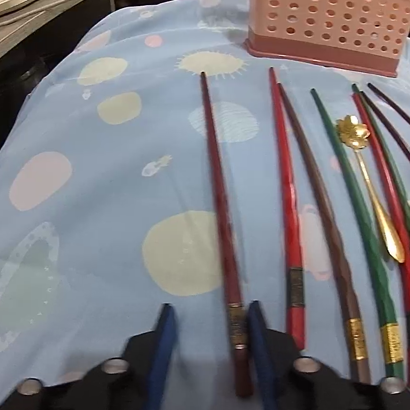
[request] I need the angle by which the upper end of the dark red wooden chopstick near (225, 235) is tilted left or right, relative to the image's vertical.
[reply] left by 7°
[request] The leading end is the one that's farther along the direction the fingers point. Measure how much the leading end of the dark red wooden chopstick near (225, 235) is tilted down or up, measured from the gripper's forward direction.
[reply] up by 44°
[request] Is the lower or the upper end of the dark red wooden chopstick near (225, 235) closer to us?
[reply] the lower end
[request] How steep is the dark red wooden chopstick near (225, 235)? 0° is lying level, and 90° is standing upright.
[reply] 1°
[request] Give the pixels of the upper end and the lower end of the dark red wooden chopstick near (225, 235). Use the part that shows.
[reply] (202, 71) and (244, 399)
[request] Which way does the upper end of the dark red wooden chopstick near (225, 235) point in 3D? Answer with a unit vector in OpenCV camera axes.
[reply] x=-0.08, y=-0.80, z=0.59
